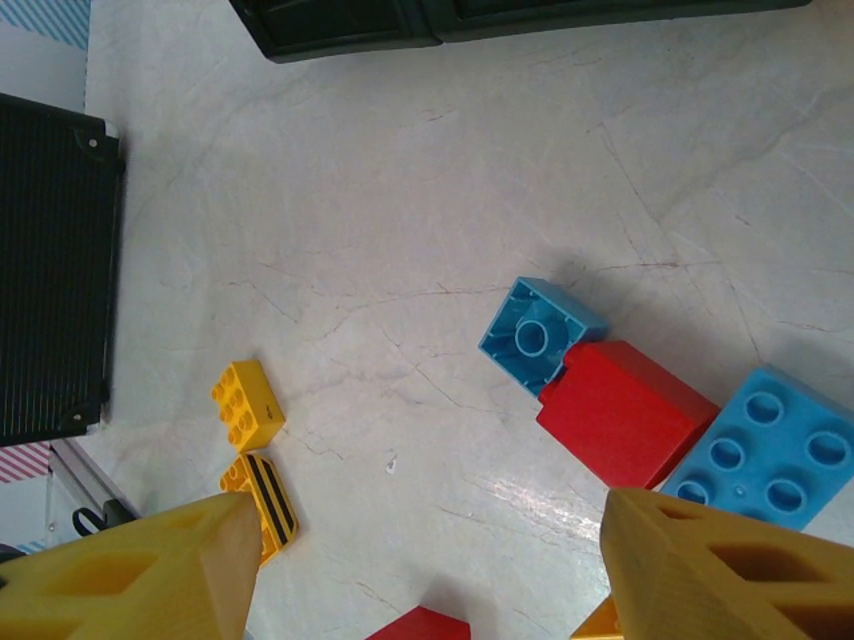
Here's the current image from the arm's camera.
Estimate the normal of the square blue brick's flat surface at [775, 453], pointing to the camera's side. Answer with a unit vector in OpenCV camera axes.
[-0.66, -0.01, -0.75]

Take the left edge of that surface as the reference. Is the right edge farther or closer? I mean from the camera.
Closer.

